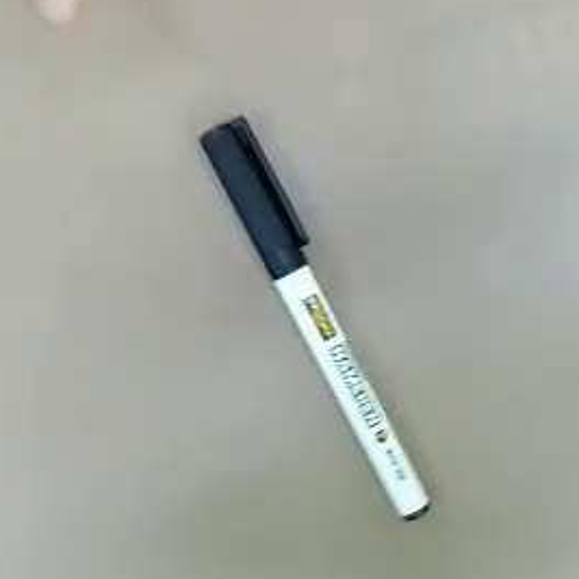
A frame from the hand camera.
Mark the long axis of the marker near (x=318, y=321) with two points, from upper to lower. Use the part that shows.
(x=217, y=125) and (x=417, y=518)
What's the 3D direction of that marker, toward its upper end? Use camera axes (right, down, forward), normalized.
[-0.45, -0.89, -0.04]
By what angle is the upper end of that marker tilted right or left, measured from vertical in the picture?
left by 27 degrees
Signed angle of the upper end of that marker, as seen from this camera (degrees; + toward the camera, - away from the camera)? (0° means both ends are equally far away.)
6
